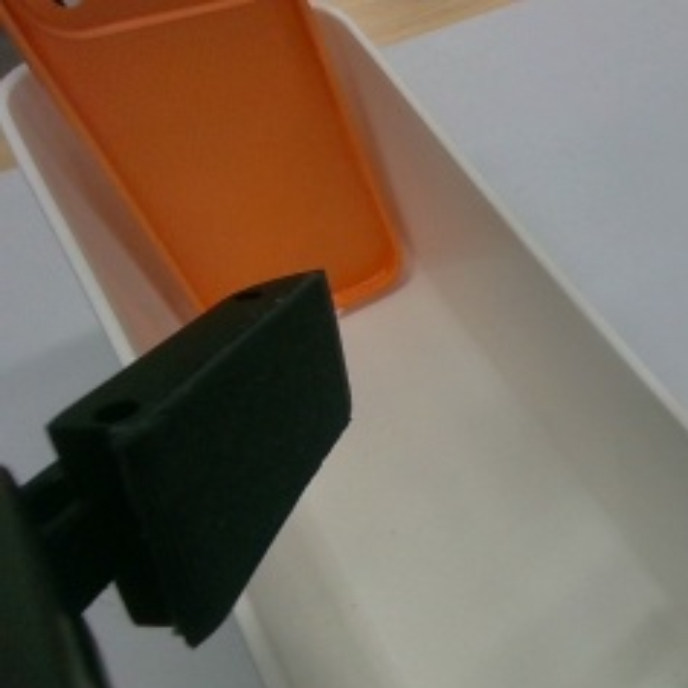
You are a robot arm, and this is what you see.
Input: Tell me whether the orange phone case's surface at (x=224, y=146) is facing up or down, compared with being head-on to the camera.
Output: Down.
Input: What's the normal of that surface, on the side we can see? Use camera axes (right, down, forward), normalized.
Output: x=0.25, y=0.45, z=-0.86
